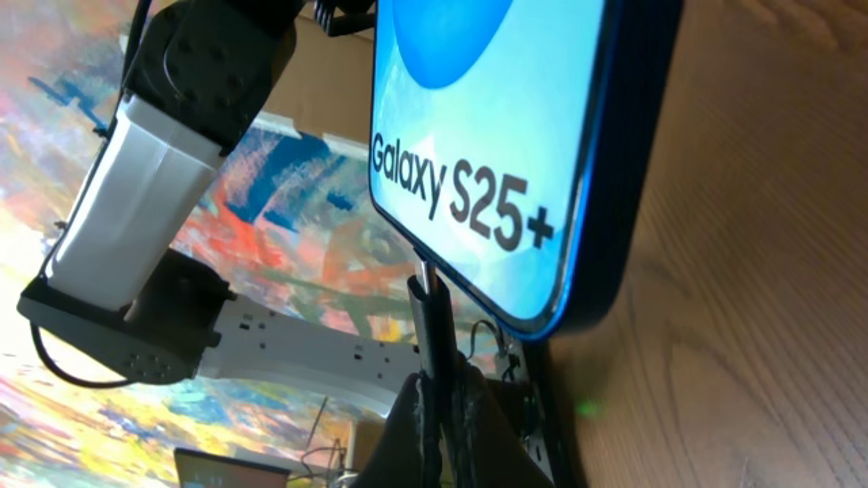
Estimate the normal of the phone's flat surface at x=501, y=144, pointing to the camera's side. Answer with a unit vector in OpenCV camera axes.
(-0.90, 0.01, -0.43)
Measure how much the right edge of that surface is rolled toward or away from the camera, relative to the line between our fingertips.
Toward by 65°.
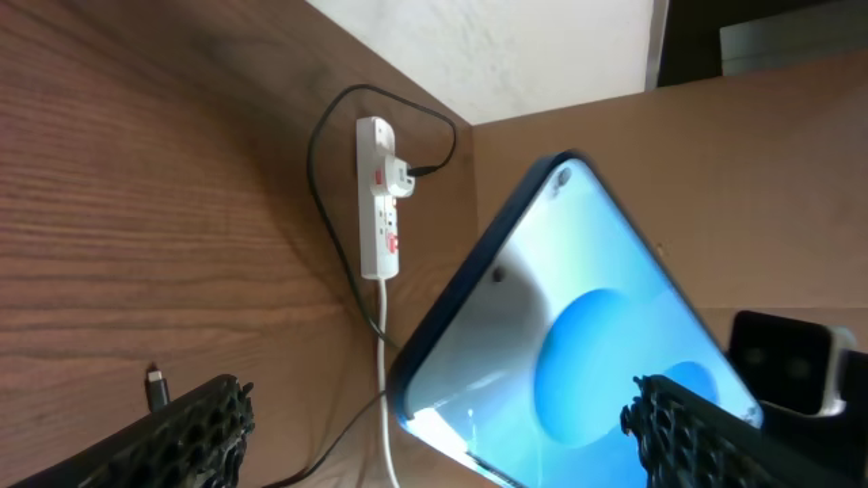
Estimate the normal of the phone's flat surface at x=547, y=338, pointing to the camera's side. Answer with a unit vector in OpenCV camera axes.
(0.48, 0.14, -0.87)
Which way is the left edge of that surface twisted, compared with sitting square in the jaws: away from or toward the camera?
Toward.
